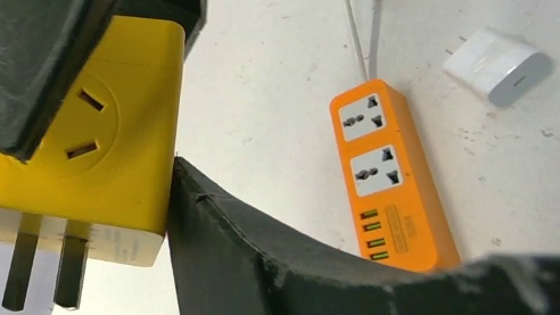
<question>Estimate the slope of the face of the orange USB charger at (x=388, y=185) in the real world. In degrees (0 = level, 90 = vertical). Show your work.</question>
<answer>Normal (right, down, forward): [-0.59, -0.37, -0.72]
Up: [-0.59, -0.36, -0.72]
Result: 1 degree.</answer>
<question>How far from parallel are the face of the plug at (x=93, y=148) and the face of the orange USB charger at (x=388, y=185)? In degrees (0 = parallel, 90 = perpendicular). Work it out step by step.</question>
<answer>Normal (right, down, forward): [0.31, -0.29, -0.90]
Other normal: [-0.59, -0.37, -0.72]
Result: 55 degrees.</answer>
